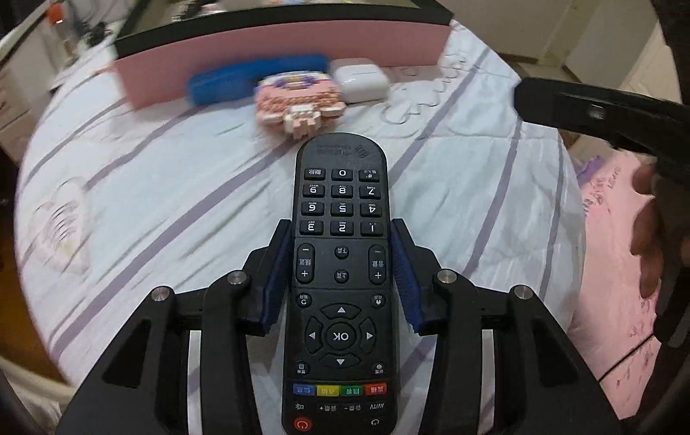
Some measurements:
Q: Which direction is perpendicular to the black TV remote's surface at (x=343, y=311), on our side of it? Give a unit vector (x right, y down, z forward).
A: x=0.09, y=-0.44, z=-0.89
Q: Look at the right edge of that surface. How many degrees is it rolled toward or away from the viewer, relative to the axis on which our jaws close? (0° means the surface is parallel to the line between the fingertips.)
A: Away from the viewer by 3 degrees
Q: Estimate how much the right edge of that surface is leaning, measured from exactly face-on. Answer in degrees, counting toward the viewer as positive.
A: -5
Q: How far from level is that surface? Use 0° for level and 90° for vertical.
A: 5 degrees
